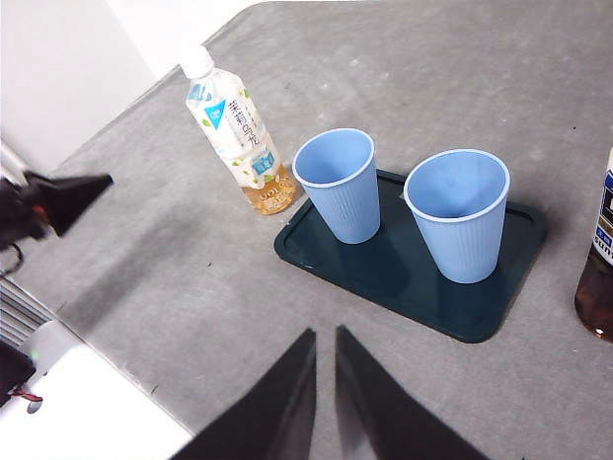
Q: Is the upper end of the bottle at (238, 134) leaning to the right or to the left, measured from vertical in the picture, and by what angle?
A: 29° to the left.
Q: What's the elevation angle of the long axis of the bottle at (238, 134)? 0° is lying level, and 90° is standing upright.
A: 87°.
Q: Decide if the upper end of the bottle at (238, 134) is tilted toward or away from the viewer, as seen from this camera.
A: Toward the viewer.
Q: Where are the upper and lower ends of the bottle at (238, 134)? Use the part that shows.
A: (191, 48) and (281, 210)
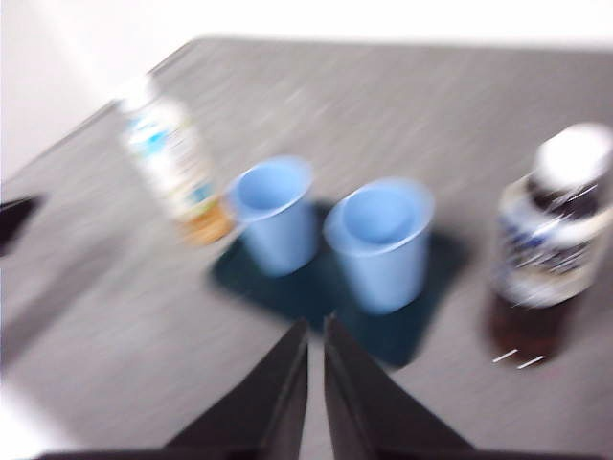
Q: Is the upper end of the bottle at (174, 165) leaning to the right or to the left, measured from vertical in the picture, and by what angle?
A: 26° to the left.
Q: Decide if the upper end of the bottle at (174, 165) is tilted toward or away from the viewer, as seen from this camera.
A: Toward the viewer.
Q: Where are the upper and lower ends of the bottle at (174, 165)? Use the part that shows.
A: (132, 80) and (211, 242)
